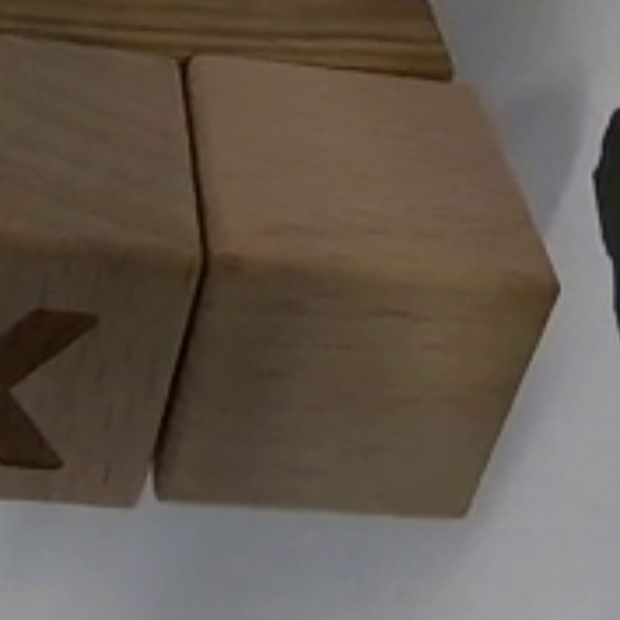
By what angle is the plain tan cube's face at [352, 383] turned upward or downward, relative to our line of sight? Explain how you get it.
Normal (right, down, forward): [0.14, 0.68, -0.72]
Result: 47 degrees down
